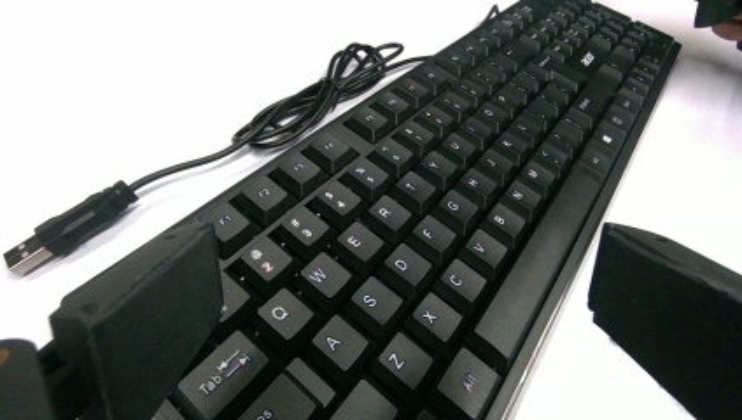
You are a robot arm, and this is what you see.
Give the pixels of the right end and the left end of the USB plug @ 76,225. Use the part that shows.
130,188 and 10,269
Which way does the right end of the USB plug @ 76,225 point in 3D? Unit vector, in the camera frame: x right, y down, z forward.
[0.60, -0.63, 0.48]
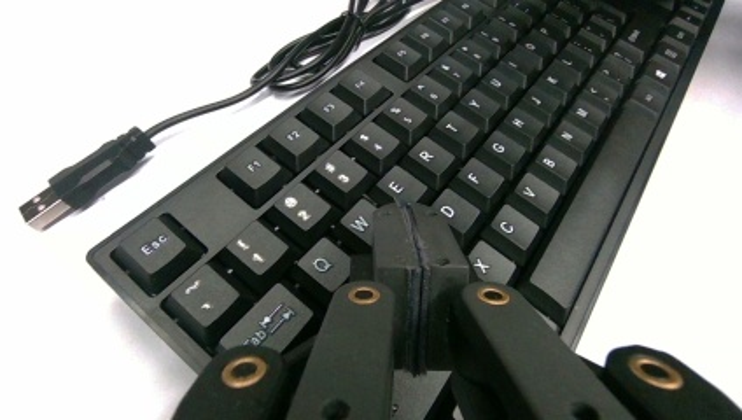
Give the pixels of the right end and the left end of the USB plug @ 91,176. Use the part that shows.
146,134 and 28,223
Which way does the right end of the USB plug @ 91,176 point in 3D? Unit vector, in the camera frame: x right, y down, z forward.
[0.60, -0.70, 0.39]
